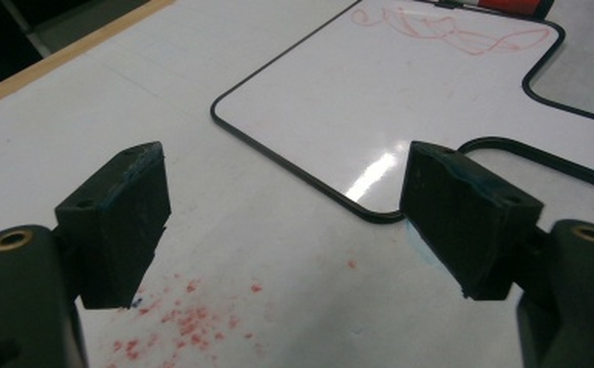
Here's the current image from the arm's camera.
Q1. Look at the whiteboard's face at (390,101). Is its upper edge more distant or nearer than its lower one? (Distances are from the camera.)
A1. More distant.

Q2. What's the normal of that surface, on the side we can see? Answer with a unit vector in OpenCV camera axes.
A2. [-0.13, -0.62, -0.77]

